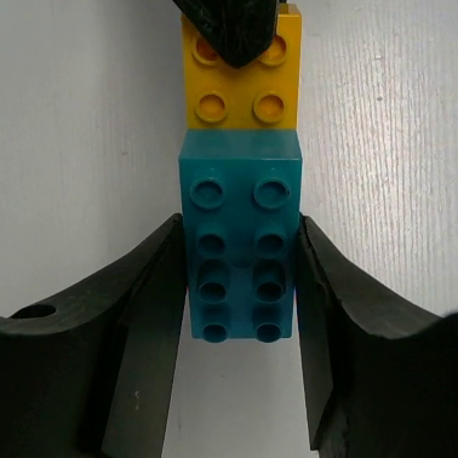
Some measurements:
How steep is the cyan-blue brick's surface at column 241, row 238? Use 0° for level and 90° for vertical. 25°
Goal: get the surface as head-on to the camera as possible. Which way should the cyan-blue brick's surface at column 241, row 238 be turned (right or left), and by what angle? turn it 3° right
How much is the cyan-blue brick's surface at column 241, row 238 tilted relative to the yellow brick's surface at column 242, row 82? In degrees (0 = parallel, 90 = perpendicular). 3°
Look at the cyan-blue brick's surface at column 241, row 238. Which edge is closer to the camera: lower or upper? upper
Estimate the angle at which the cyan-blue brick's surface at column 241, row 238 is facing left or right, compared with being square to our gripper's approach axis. 0°
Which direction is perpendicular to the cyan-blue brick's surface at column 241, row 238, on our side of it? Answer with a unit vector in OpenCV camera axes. [-0.07, 0.53, -0.85]
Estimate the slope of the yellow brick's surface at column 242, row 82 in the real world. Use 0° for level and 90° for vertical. 28°
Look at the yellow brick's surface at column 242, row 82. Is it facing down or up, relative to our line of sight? down
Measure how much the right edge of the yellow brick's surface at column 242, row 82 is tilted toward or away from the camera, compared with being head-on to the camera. 4° toward
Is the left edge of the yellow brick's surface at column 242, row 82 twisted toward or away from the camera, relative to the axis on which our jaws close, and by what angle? 1° away
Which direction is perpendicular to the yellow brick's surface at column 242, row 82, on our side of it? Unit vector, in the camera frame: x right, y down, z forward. [-0.08, 0.57, -0.82]
